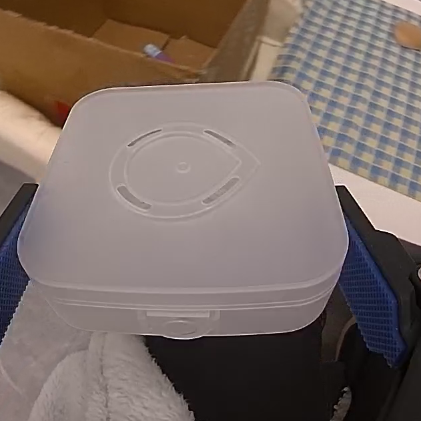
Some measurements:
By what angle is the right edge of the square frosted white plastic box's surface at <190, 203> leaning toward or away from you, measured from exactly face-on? 6 deg toward
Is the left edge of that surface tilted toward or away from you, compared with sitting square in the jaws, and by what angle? 6 deg away
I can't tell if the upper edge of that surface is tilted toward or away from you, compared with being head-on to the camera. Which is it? away
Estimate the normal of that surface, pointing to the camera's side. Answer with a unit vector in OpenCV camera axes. (-0.05, -0.57, -0.82)
